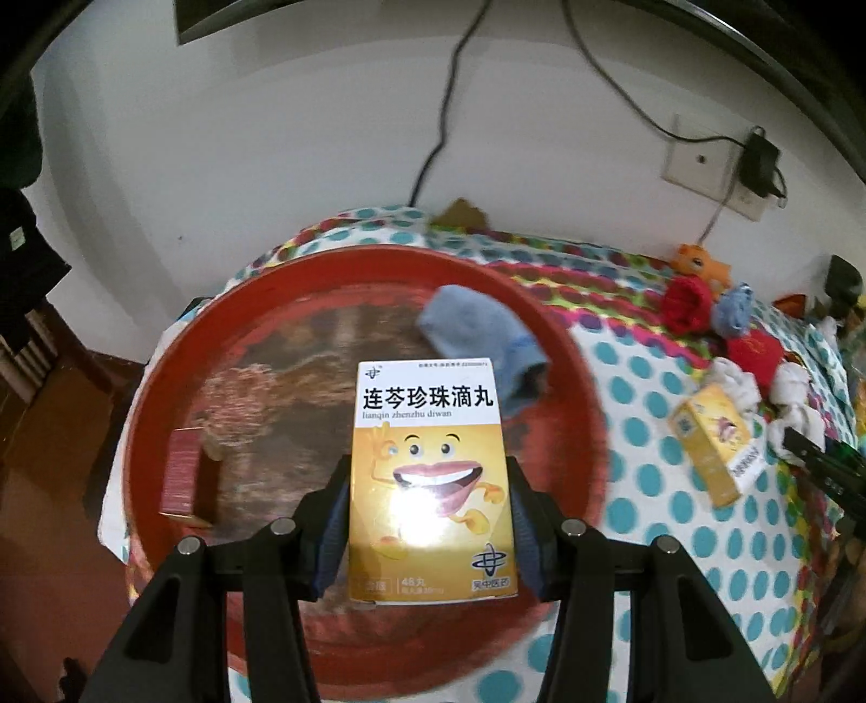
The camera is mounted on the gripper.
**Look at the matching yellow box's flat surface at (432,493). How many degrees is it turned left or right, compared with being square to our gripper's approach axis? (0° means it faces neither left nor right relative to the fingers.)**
1° left

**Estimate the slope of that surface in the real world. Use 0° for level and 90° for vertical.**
10°

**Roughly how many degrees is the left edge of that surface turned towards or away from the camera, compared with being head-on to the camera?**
1° towards

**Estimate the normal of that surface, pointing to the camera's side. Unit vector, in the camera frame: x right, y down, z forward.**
(0.02, -0.52, -0.85)

